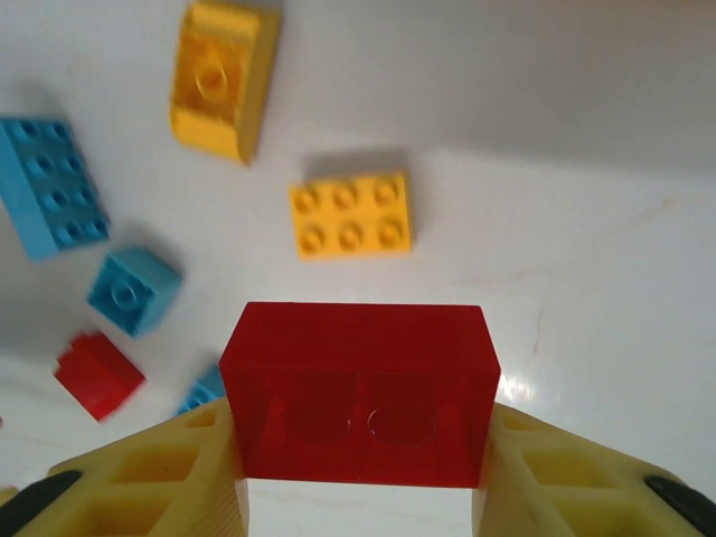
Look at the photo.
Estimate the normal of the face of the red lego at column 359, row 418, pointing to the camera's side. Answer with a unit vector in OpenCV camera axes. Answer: [-0.06, 0.42, -0.91]
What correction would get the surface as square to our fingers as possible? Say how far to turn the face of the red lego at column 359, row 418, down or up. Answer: Turn it 2° down.
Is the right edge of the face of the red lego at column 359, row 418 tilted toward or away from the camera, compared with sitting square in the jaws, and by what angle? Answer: 3° toward.
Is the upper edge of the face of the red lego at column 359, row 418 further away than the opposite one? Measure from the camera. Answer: No.
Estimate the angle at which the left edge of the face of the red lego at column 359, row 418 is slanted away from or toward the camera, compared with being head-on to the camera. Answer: 4° away.
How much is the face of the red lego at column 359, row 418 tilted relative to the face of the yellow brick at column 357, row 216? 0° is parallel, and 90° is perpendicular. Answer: 14°.
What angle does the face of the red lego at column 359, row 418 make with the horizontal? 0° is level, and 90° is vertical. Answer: 14°.
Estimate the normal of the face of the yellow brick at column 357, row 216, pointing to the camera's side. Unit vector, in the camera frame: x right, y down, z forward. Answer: [-0.23, 0.24, -0.95]
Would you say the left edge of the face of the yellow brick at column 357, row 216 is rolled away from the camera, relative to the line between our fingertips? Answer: Yes.
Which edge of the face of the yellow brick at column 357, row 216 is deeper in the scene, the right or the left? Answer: Left.
